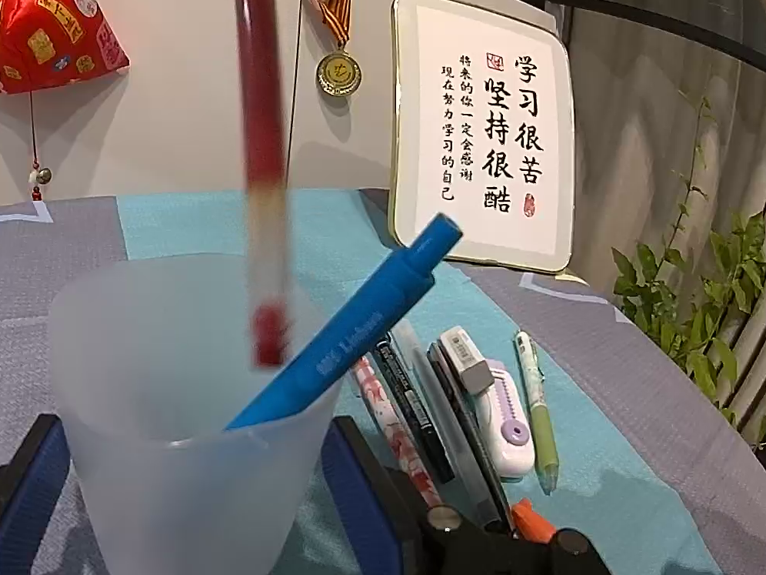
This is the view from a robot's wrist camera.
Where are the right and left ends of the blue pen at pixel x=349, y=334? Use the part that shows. x=454, y=223 and x=237, y=439
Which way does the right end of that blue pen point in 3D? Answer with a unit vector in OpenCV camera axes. [0.67, -0.68, -0.31]
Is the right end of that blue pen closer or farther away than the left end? Closer.
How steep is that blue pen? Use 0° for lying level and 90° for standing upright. 62°.
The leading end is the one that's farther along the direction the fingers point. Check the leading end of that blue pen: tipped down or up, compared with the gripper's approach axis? Down.
